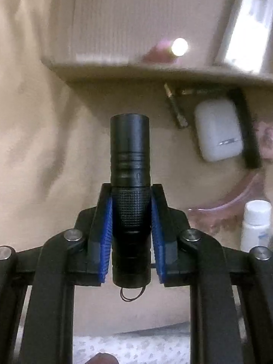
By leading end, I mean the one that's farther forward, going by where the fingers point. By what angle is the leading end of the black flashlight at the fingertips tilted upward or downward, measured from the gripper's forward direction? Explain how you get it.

Ends: upper (129,114); lower (132,288)
Axis, lower to upper (right, down, forward): [-0.02, -1.00, 0.06]
Fingers: [-0.03, -0.47, 0.88]
Result: 58° upward

